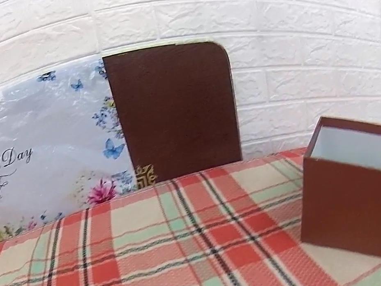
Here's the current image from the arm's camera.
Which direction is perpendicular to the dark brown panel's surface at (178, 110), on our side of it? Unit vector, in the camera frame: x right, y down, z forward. [0.30, 0.16, -0.94]
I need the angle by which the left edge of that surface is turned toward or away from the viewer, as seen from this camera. 16 degrees toward.
